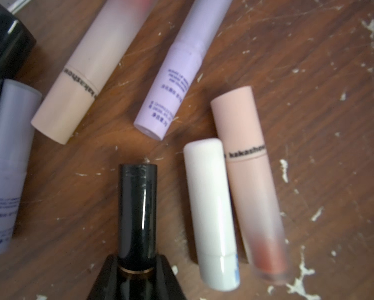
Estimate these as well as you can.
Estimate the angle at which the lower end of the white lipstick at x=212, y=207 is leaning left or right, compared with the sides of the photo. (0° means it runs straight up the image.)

Right by 6 degrees

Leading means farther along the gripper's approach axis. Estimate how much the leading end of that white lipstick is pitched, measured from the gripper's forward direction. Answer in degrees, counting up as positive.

65

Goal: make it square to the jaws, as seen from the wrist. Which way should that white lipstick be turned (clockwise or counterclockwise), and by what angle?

Turn it clockwise by 8 degrees

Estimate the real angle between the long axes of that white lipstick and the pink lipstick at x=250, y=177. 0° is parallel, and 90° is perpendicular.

9 degrees

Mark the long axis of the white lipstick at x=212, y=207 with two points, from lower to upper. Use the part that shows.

x=220, y=291 and x=204, y=139

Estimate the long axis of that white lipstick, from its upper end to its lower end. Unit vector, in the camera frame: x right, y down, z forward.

x=0.13, y=0.99, z=0.01

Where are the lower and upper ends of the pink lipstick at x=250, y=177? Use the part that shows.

x=271, y=281 and x=232, y=90

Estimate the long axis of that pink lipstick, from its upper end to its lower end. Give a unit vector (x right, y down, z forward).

x=0.24, y=0.96, z=0.10

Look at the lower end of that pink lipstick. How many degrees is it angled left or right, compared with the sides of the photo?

Right by 12 degrees

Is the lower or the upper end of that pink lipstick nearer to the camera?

The upper end

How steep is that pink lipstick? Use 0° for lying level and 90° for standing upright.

3 degrees

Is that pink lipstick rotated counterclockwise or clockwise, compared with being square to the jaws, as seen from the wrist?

Counterclockwise

